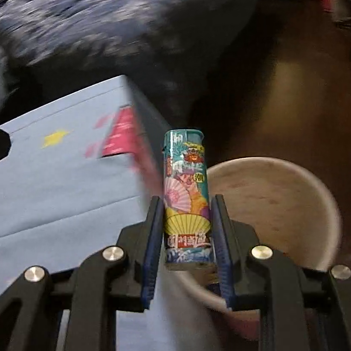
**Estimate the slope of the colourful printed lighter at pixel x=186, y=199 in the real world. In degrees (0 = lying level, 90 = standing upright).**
6°

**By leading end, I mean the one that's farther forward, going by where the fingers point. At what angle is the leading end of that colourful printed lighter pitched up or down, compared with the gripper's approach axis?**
Up by 32°

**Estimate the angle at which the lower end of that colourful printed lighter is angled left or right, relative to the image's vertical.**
Right by 1°

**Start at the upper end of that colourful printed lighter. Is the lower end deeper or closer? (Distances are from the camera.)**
Closer

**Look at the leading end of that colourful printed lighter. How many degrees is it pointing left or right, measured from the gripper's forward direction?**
Left by 2°

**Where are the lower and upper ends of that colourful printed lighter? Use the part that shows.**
x=188, y=269 and x=185, y=129

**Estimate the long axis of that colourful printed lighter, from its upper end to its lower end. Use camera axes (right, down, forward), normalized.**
x=-0.01, y=0.83, z=-0.56

